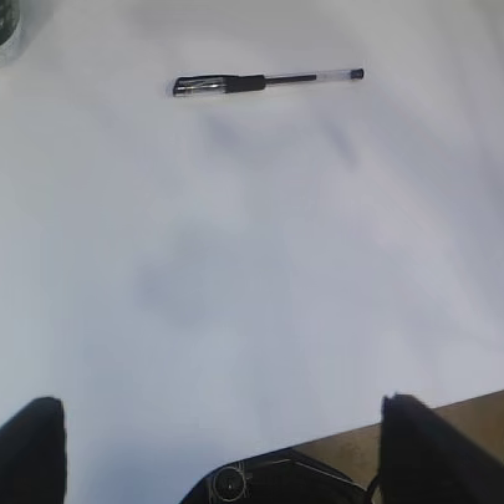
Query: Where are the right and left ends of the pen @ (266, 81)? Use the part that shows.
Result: (364, 73) and (172, 87)
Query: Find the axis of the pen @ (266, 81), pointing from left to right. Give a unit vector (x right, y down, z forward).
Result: (0.88, -0.16, 0.44)
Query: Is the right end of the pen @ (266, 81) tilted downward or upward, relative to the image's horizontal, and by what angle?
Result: 4° up
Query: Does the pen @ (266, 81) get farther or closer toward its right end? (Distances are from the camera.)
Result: farther
